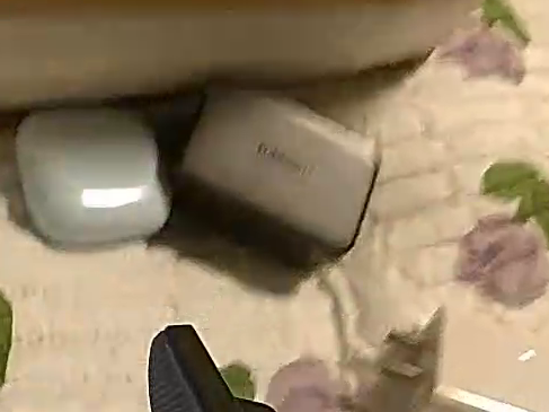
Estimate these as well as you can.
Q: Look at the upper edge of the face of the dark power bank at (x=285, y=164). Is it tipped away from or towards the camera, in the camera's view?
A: away from the camera
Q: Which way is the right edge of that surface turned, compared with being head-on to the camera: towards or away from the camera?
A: away from the camera
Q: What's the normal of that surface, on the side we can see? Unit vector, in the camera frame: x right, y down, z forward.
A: (0.32, -0.27, -0.91)
